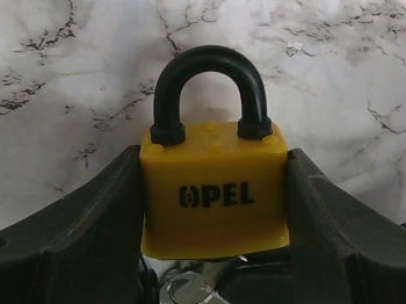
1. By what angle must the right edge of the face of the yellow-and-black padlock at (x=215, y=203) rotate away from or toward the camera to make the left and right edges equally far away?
turn it toward the camera by 6 deg
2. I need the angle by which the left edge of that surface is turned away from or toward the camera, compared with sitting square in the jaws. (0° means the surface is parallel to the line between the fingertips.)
toward by 8 deg
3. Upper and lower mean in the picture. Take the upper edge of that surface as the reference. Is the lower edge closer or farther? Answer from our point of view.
farther
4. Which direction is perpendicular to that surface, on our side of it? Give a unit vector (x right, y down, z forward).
x=0.06, y=0.41, z=-0.91
